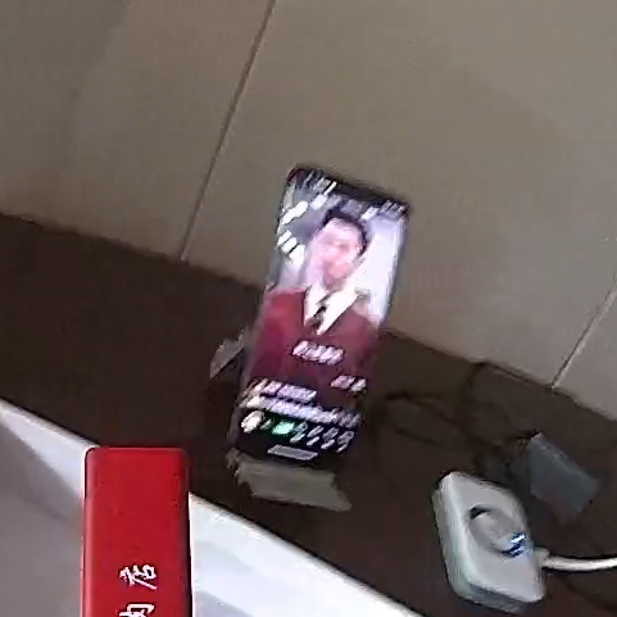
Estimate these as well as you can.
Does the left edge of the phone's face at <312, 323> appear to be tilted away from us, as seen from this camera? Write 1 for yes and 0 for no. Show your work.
Normal (right, down, forward): [0.38, 0.05, -0.92]
Result: 0

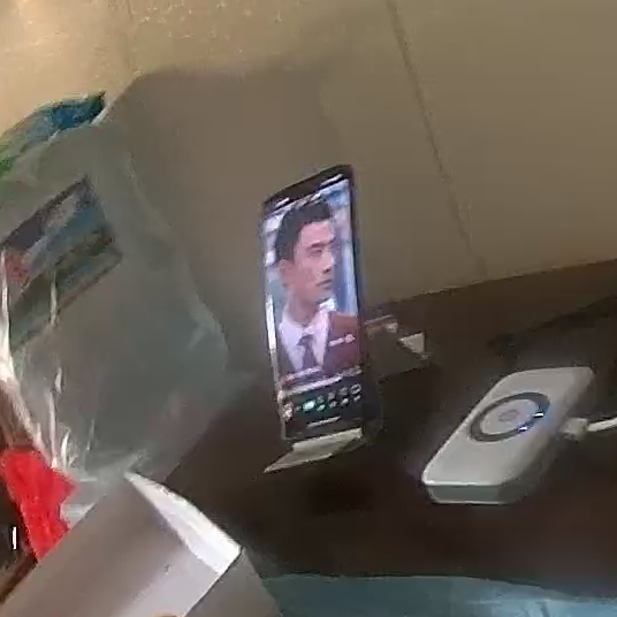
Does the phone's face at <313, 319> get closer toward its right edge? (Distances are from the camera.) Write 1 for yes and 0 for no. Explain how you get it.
Normal (right, down, forward): [-0.65, -0.04, -0.76]
Result: 1

